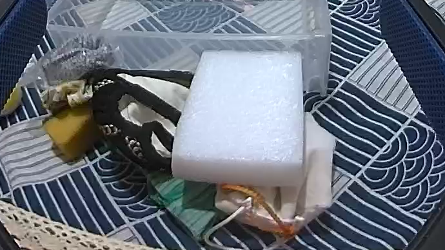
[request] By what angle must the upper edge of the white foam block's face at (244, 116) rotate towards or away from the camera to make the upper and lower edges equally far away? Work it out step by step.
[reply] Normal (right, down, forward): x=-0.07, y=-0.65, z=-0.76
Result: turn it towards the camera by 42 degrees
